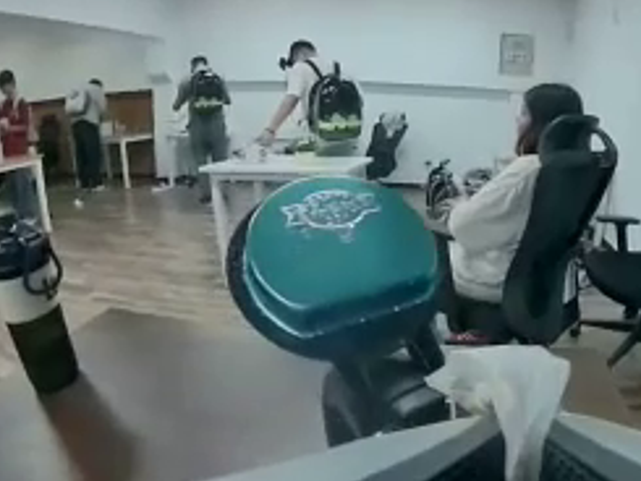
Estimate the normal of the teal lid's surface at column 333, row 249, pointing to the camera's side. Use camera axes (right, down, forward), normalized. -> x=-0.01, y=-0.56, z=-0.83
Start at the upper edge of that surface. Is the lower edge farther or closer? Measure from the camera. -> Closer
